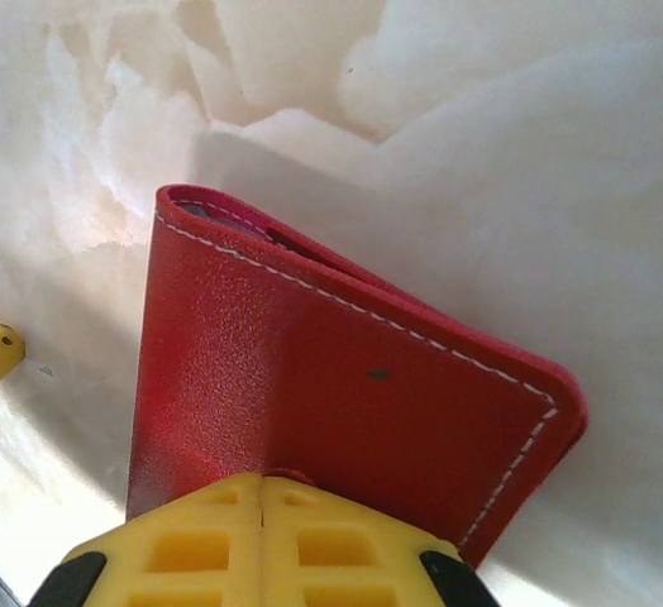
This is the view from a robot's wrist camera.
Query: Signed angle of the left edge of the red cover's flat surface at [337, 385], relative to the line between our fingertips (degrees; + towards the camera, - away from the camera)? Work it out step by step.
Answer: Normal (right, down, forward): [-0.39, 0.33, -0.86]
Line between the fingertips: [0.99, 0.00, 0.14]
Result: -30
